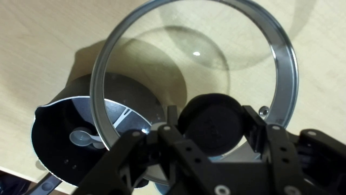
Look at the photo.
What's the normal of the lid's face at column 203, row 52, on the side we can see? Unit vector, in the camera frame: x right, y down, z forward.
[0.00, 0.49, -0.87]
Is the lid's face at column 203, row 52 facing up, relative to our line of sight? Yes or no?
no
